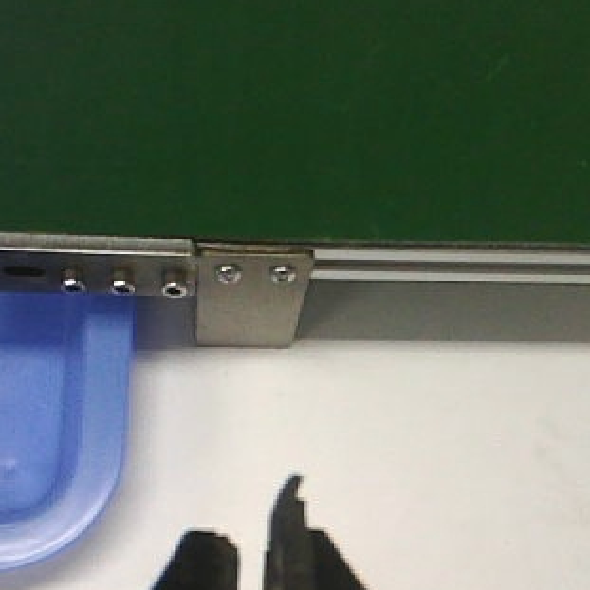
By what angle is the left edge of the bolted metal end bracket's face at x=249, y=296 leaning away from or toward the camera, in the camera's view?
3 deg toward the camera
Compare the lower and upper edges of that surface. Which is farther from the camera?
the lower edge
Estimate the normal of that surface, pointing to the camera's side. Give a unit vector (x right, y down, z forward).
[0.04, 0.91, -0.42]
